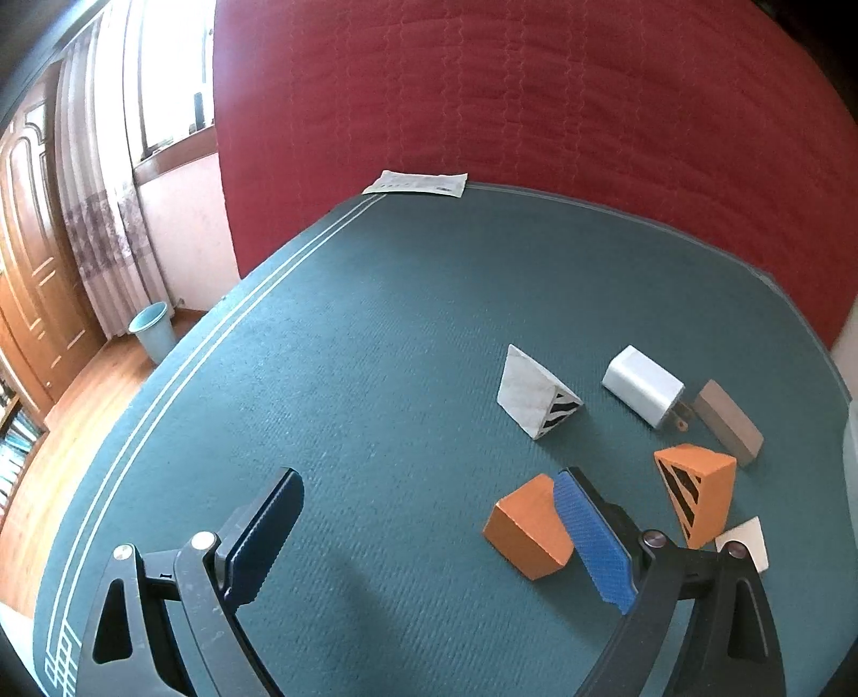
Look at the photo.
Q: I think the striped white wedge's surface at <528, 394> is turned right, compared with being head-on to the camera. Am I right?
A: No.
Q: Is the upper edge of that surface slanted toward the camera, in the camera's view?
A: Yes.
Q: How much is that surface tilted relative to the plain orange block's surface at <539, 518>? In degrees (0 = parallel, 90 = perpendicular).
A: 79°.
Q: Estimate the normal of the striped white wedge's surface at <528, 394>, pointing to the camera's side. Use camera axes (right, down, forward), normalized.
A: x=-0.86, y=0.33, z=-0.39
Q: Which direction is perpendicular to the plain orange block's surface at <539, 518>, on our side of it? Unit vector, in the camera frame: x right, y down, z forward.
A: x=0.15, y=-0.81, z=-0.56
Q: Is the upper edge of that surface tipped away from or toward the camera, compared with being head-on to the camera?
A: Away.
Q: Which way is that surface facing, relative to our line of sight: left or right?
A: Right.
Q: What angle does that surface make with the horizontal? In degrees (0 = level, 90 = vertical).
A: 12°.
